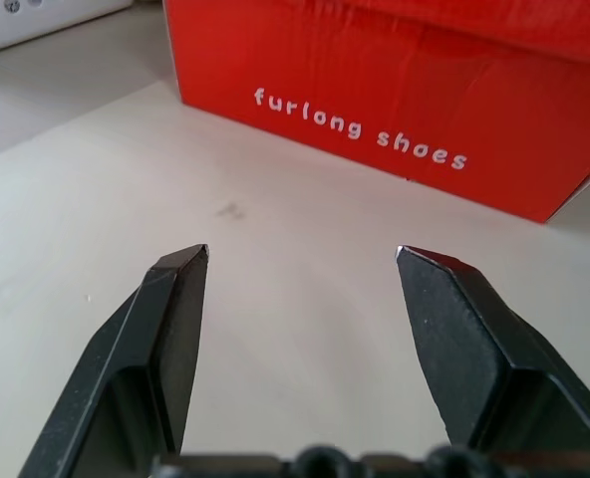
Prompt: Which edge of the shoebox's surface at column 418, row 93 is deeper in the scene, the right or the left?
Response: the left edge

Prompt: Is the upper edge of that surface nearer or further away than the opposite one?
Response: nearer

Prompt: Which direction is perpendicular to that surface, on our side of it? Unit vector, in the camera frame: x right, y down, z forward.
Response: x=-0.37, y=0.72, z=-0.59

